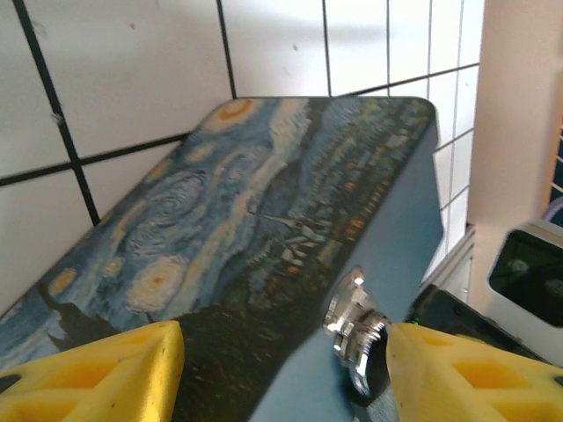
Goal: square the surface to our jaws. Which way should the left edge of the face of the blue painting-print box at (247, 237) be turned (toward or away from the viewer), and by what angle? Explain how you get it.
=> Normal (right, down, forward): [-0.38, -0.66, -0.65]
Line between the fingertips: [1.00, 0.00, 0.00]
Result: Turn it 22° toward the viewer.
